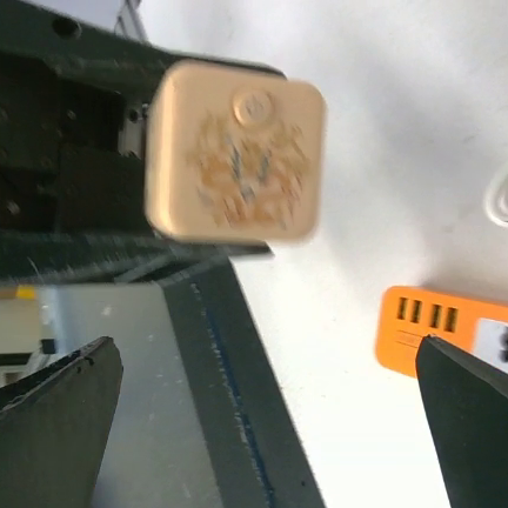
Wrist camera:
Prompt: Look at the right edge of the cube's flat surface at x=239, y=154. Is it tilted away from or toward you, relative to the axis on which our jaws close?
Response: away

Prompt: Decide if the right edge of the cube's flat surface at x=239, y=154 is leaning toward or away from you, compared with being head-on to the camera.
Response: away

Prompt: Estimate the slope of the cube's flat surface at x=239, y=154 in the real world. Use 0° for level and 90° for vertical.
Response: 66°

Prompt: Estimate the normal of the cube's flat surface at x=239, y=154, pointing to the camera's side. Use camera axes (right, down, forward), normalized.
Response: [0.22, 0.04, -0.97]

